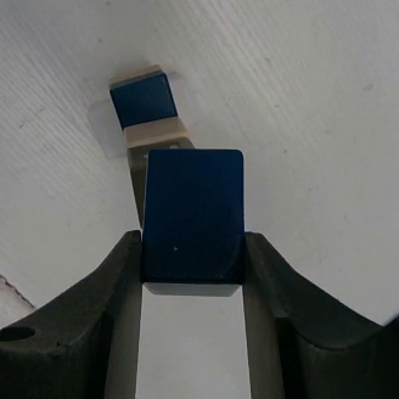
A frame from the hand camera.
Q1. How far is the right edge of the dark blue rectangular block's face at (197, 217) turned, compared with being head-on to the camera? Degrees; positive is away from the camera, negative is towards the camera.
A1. 2

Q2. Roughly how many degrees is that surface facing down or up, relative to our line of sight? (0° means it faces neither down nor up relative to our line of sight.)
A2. Up by 14 degrees.

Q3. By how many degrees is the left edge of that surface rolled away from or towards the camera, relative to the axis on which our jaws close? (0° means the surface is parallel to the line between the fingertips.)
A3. Towards by 2 degrees.

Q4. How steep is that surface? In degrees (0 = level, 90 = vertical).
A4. 41 degrees.

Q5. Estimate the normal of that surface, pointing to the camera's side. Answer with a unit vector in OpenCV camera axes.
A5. [0.04, -0.27, -0.96]

